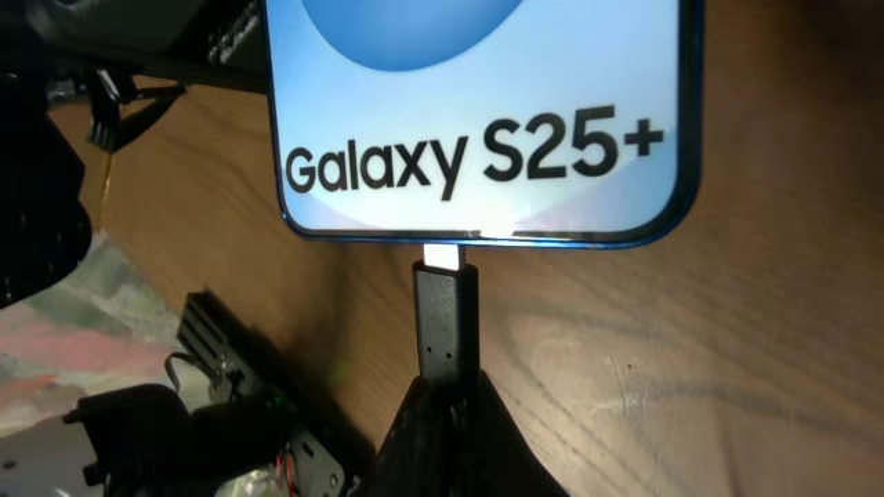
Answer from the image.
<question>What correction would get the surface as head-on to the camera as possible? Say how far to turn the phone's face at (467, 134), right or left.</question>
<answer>turn it right by 27 degrees</answer>
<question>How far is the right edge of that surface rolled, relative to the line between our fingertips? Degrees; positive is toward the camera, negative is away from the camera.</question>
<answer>30</answer>
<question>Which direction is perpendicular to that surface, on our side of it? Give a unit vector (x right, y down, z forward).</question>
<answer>(-0.50, 0.22, -0.84)</answer>
